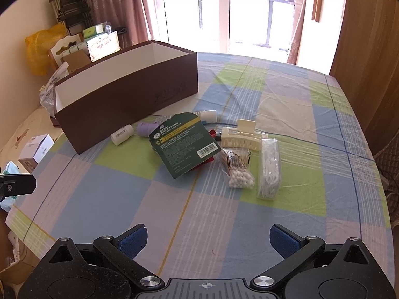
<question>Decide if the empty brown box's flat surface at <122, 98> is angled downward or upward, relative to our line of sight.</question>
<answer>Down</answer>
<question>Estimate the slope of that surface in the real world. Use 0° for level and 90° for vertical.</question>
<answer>89°</answer>
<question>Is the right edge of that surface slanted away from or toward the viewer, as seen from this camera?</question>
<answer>Away</answer>
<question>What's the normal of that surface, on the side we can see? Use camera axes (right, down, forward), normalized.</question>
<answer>[0.61, 0.56, -0.56]</answer>
